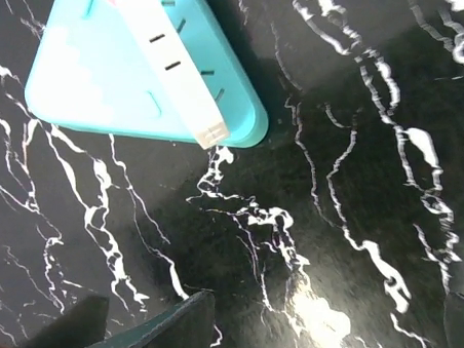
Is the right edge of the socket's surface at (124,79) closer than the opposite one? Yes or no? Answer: Yes
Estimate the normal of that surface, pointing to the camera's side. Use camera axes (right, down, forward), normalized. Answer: x=-0.29, y=0.00, z=-0.96
